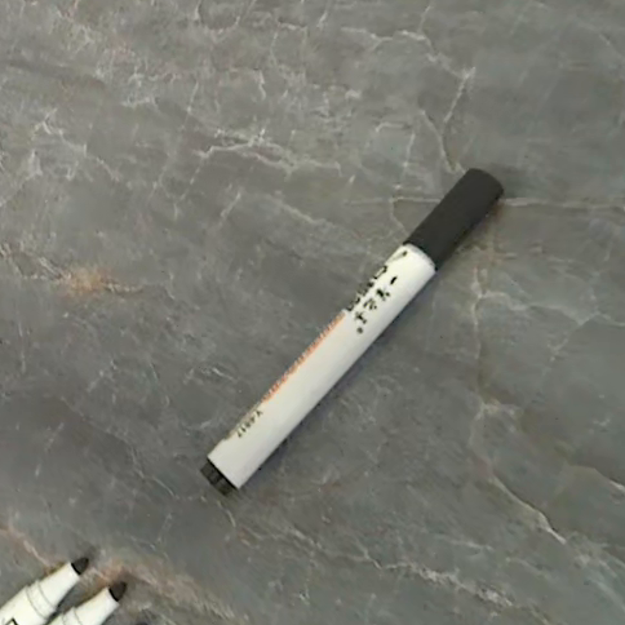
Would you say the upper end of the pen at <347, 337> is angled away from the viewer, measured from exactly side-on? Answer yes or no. Yes
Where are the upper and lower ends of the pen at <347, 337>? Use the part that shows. <491, 175> and <213, 486>
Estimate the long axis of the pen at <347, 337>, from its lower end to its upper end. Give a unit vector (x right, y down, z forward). x=0.66, y=-0.74, z=0.15
